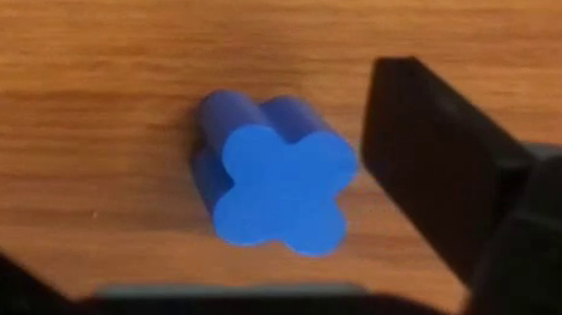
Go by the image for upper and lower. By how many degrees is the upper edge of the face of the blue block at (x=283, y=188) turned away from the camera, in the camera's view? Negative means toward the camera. -21
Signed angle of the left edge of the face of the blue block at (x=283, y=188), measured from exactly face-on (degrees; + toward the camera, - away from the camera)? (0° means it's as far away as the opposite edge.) 13
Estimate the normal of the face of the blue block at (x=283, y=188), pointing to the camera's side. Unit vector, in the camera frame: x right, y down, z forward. (0.22, 0.32, -0.92)
